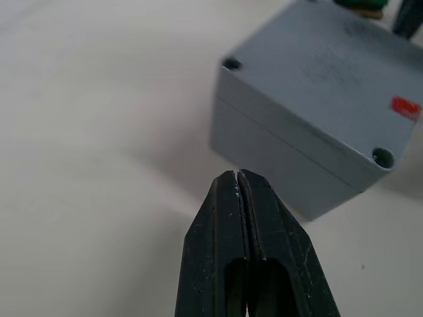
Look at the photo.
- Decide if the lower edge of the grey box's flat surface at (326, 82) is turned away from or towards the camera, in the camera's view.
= towards
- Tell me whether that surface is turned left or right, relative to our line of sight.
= right
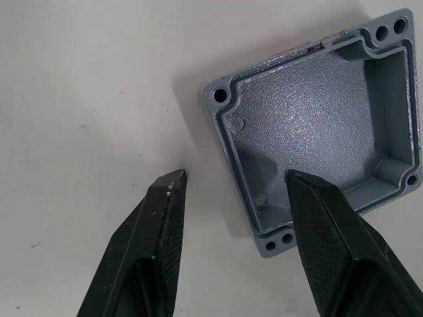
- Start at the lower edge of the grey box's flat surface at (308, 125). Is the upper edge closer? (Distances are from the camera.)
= yes
